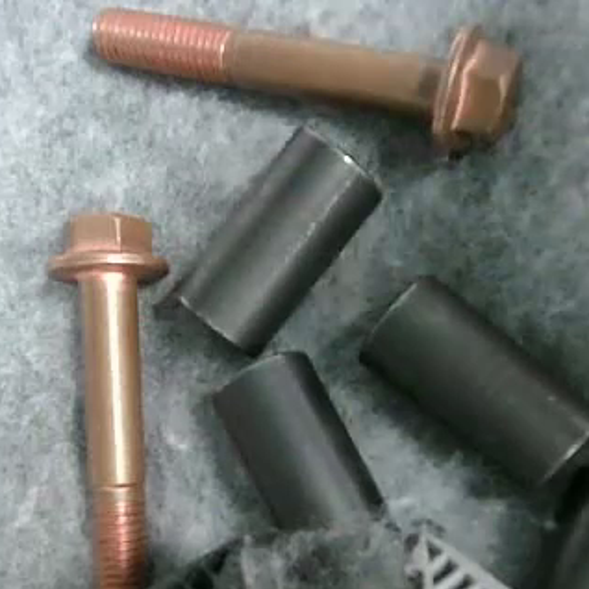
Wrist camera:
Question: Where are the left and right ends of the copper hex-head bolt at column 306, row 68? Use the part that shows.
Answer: column 93, row 32 and column 516, row 103

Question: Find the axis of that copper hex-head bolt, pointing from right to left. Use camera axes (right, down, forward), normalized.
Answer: x=-0.90, y=-0.24, z=0.35

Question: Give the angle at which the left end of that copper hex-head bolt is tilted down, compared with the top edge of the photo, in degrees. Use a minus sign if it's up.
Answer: -10

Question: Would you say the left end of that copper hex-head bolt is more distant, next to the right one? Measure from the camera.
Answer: Yes

